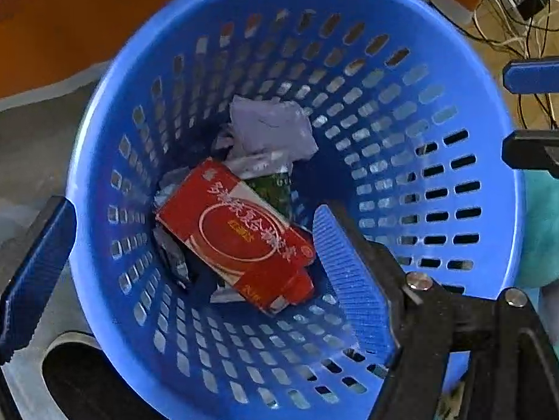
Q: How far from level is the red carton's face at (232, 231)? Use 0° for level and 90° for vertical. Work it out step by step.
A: Normal (right, down, forward): (0.15, -0.01, -0.99)
Up: (0.34, -0.01, -0.94)
Result: 11 degrees
